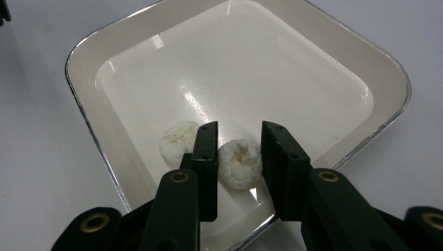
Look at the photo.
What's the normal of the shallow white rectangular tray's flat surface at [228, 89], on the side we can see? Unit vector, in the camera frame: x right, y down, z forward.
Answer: x=-0.06, y=-0.50, z=-0.87
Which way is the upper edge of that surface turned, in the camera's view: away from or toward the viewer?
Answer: Away from the viewer.
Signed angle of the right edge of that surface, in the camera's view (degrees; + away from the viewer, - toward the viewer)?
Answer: -2
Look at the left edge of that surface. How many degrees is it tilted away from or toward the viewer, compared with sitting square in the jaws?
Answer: 4° away from the viewer.
